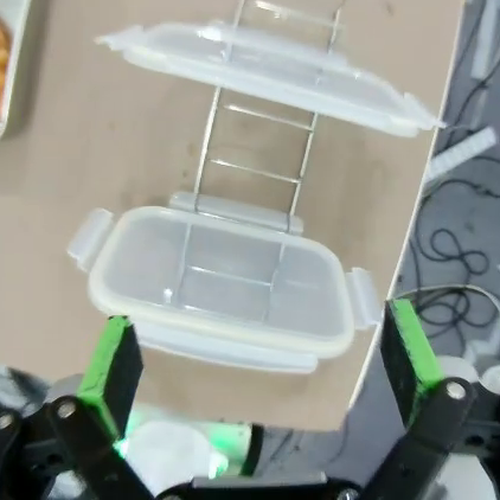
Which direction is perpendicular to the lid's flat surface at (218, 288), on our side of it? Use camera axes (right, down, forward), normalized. x=0.22, y=-0.84, z=-0.50
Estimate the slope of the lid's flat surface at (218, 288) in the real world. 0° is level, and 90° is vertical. 77°
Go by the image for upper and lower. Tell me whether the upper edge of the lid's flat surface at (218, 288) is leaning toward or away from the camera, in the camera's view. Away
